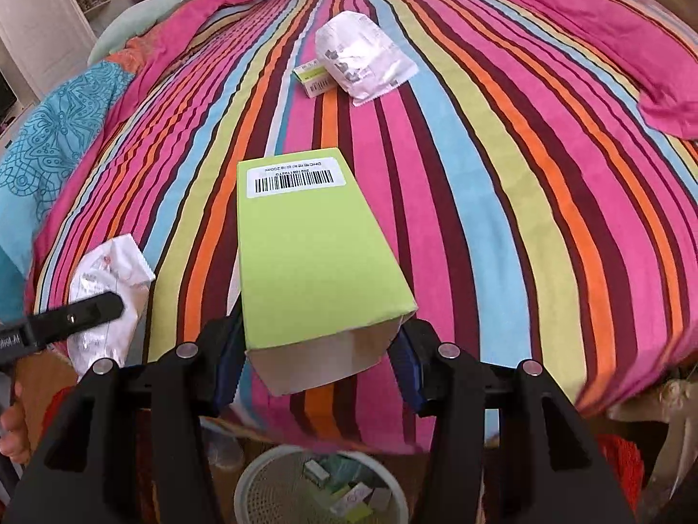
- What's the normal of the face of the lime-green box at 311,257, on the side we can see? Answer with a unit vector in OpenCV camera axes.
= x=0.09, y=-0.60, z=-0.80
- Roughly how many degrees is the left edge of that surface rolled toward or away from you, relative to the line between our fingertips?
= 1 degree toward
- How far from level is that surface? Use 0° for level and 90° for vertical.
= 19 degrees
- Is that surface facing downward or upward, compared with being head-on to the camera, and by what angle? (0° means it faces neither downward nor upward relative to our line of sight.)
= 38 degrees up
